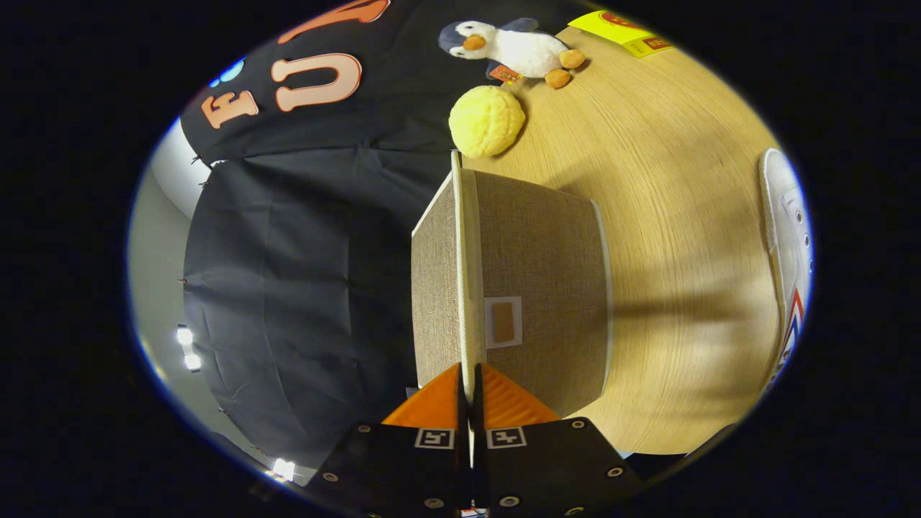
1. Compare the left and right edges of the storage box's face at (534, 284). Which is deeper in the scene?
the right edge
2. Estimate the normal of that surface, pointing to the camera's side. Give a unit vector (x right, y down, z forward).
(0.44, -0.16, -0.88)
